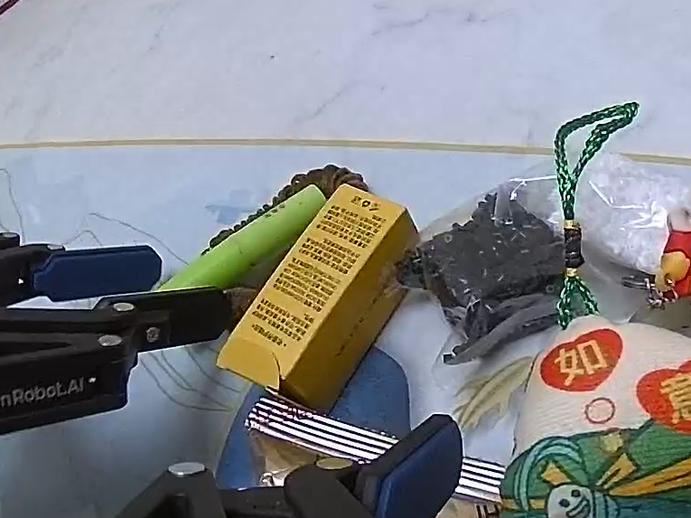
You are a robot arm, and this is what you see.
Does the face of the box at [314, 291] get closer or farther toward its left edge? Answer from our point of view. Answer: farther
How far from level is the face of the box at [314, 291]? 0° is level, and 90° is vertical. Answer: 1°
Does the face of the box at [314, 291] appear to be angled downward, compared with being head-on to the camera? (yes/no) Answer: no
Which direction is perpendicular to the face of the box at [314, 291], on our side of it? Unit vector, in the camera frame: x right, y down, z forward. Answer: (-0.37, -0.56, -0.74)
